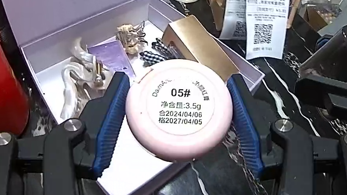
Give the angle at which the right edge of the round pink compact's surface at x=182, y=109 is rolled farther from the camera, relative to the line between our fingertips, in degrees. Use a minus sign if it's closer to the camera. 3
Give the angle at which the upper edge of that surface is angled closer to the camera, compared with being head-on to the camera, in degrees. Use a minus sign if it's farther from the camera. -18
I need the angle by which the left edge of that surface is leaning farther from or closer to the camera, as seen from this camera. 6° closer to the camera.
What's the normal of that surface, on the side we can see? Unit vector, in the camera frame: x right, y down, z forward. (0.06, -0.35, -0.94)
